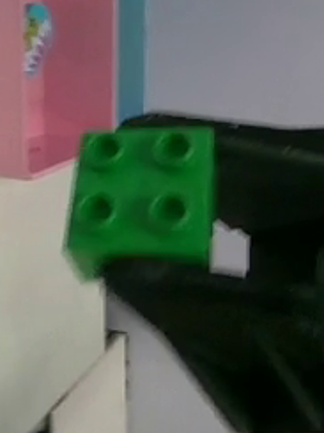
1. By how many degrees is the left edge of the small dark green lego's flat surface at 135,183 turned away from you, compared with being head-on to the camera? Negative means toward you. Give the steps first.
Normal (right, down, forward): [-0.09, -0.32, -0.94]
Result: 8
